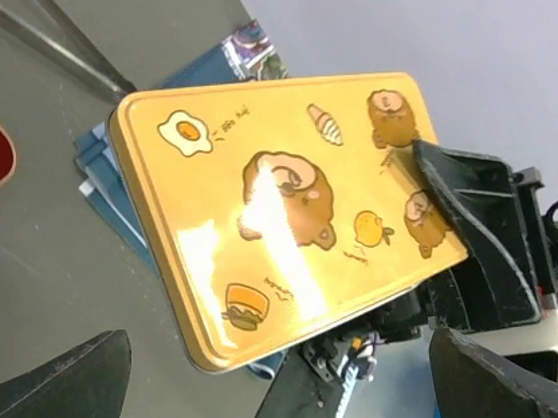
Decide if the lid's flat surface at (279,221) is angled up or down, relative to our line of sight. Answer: up
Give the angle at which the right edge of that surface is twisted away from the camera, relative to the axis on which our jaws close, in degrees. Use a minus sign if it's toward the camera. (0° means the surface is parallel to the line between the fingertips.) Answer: 34
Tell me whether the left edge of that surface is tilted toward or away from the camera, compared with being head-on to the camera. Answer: toward
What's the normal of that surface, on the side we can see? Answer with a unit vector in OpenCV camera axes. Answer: x=0.55, y=-0.31, z=-0.78
